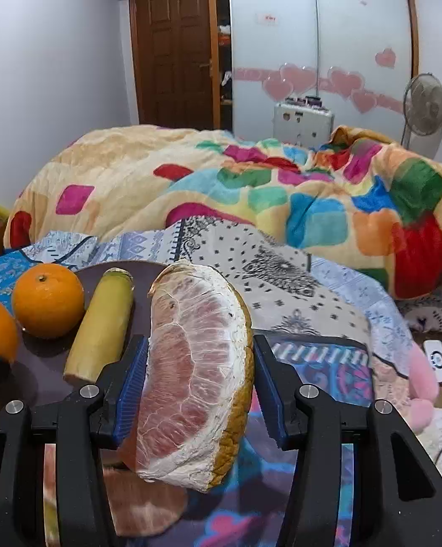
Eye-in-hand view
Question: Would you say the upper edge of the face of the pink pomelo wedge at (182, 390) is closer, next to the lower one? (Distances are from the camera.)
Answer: no

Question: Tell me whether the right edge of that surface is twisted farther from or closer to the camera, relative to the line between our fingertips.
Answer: closer to the camera

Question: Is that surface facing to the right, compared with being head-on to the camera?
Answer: no

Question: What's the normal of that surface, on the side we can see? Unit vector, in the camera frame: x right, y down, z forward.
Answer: (-0.42, -0.54, -0.73)

